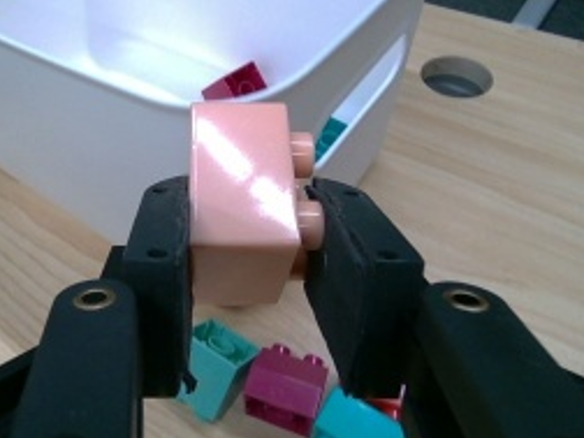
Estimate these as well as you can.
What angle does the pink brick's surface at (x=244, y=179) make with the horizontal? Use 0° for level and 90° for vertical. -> 11 deg.
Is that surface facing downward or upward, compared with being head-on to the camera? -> Up.
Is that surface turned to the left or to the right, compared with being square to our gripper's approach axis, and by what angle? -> 7 deg left.
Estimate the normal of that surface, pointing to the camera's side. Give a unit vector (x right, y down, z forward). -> (0.07, -0.44, -0.90)
